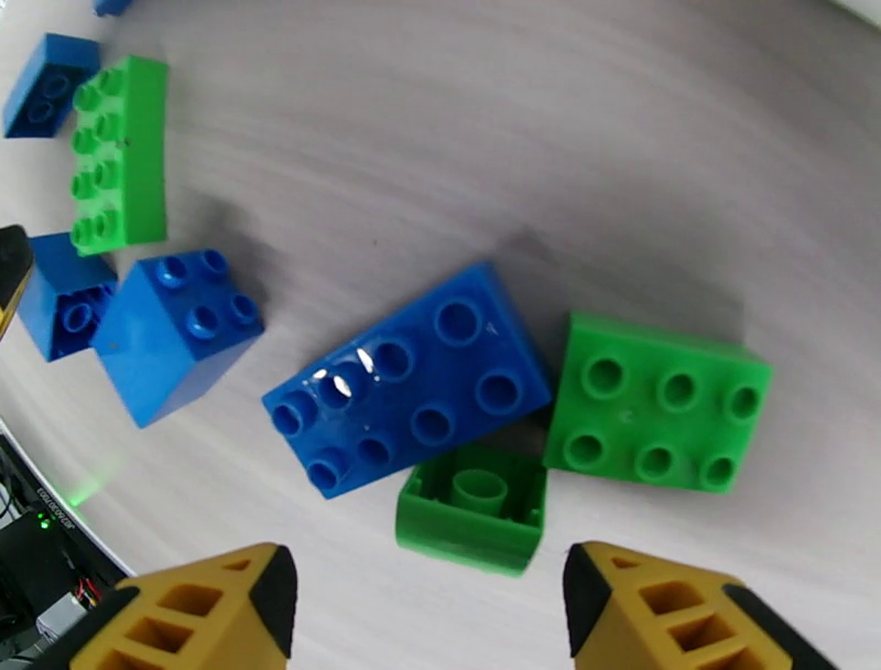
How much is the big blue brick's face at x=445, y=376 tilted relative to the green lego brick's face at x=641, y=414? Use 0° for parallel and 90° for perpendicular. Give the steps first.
Normal (right, down, forward): (-0.24, 0.14, -0.96)
Other normal: (-0.24, 0.22, -0.95)
Result: 5 deg
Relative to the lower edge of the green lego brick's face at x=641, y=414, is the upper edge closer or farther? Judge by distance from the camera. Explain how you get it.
Normal (right, down, forward): (-0.24, 0.22, -0.95)
Result: closer
